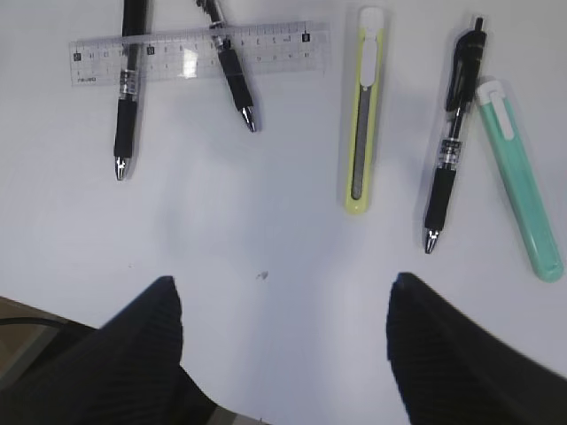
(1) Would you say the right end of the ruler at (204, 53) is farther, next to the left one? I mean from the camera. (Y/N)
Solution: N
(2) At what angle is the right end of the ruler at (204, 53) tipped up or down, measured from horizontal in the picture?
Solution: 4° up
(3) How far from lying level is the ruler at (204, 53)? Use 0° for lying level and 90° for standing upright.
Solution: 1°
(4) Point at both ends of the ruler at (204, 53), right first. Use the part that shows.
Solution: (329, 43) and (67, 62)
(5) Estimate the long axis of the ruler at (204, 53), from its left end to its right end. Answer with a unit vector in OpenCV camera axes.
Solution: [0.99, -0.04, -0.11]
